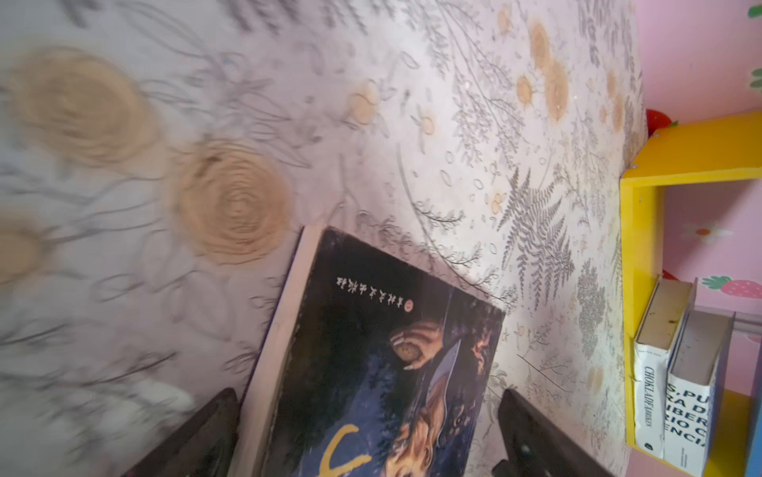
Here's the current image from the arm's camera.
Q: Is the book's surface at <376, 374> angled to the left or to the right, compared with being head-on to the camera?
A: to the right
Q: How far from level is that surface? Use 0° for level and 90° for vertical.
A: 2°
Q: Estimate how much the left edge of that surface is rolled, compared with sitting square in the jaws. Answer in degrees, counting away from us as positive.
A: -37
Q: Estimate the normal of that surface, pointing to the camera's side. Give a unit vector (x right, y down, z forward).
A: x=0.64, y=0.05, z=-0.77
